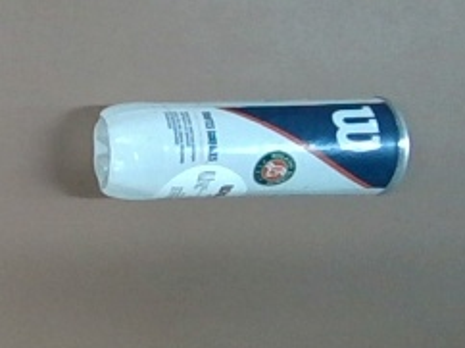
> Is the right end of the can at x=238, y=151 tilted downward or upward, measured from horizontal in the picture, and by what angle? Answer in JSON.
{"direction": "up", "degrees": 1}
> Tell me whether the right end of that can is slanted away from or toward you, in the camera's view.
away
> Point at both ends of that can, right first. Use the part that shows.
x=408, y=148 and x=93, y=153
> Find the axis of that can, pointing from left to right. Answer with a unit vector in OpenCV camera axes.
x=0.94, y=-0.02, z=0.35
